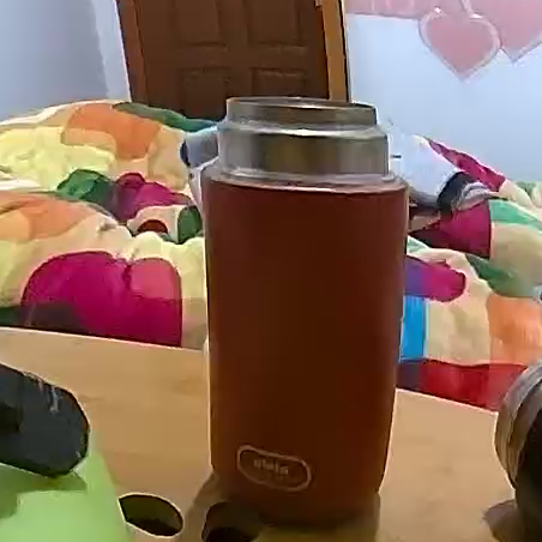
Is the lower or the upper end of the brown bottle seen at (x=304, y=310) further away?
lower
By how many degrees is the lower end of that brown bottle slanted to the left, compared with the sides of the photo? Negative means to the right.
0
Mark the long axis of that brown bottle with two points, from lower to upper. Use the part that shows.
(x=297, y=524) and (x=295, y=98)
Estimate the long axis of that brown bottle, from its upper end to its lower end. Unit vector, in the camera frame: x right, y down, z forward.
[0.00, 0.96, 0.27]
